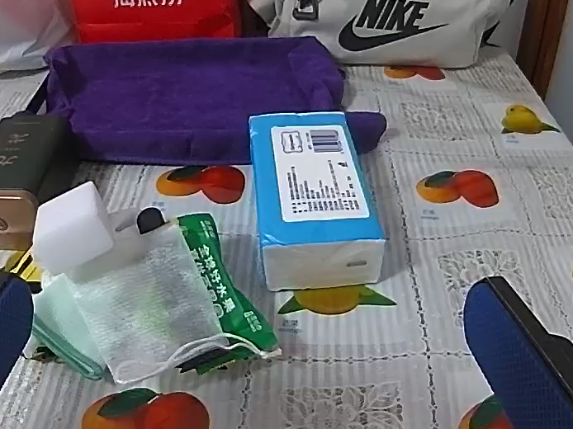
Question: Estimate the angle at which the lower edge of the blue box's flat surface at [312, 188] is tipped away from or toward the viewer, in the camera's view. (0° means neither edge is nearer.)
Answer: toward the viewer by 47°

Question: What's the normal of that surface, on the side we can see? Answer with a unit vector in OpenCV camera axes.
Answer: x=0.02, y=-0.69, z=-0.72

